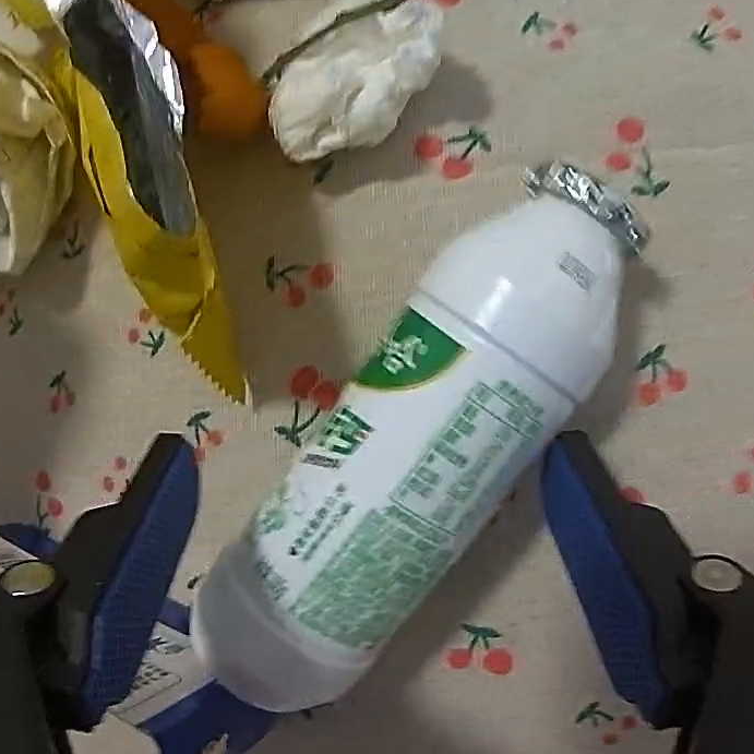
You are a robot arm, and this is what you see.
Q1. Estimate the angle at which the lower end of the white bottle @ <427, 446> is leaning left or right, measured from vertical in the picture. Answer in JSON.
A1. {"direction": "left", "degrees": 38}

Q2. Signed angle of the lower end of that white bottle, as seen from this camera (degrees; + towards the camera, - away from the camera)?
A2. -9

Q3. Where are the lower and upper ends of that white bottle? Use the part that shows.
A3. <226, 687> and <611, 189>

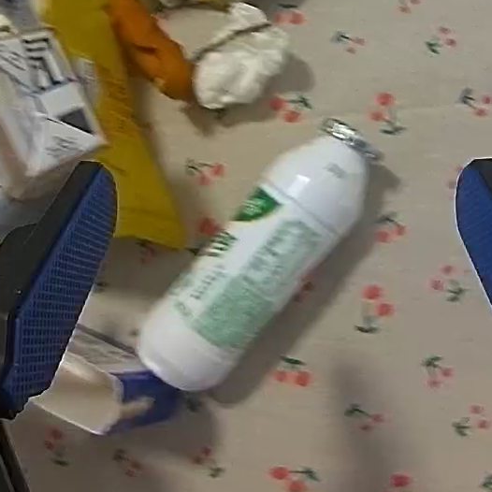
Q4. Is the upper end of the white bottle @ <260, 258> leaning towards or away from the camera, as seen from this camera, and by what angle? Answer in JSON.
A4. {"direction": "towards", "degrees": 5}

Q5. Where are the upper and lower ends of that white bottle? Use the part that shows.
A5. <360, 135> and <156, 375>

